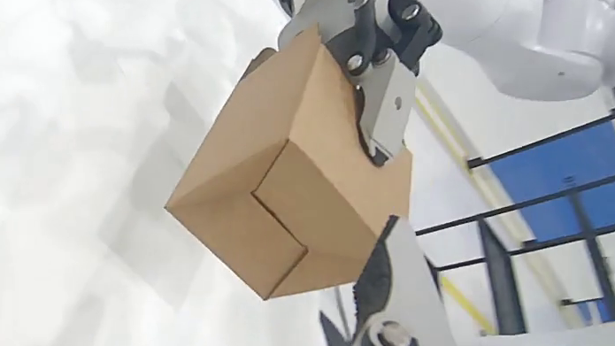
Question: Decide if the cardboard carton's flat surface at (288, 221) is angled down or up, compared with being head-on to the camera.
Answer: down

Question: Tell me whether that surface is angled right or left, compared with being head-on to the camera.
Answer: left

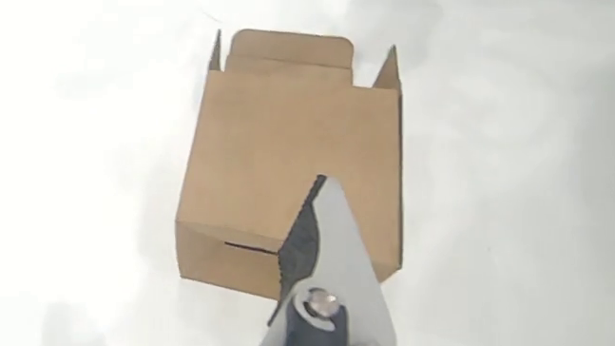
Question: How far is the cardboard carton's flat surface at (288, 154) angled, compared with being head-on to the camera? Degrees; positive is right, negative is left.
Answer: 11

